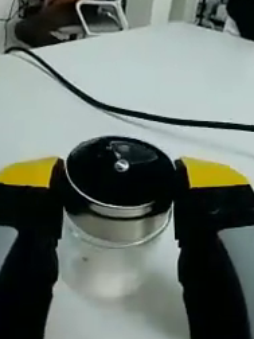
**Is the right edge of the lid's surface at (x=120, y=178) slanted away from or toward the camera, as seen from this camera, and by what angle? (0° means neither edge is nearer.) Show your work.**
Normal (right, down, forward): (0.08, -0.67, -0.74)
Result: 5 degrees away

